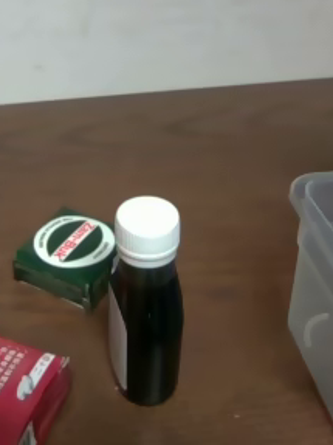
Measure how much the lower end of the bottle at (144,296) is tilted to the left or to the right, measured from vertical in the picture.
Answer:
0°
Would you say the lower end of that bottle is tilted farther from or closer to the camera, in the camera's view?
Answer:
farther
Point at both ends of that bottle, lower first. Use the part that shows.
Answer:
(144,405) and (144,197)
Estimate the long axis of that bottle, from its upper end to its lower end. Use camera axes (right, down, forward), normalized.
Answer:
x=-0.02, y=0.87, z=0.49
